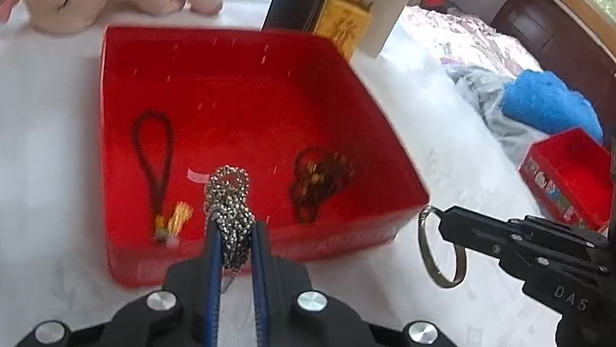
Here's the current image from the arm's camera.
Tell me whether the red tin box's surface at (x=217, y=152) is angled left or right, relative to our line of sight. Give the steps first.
Normal (right, down, forward): (0.37, -0.59, -0.72)
Result: Right.
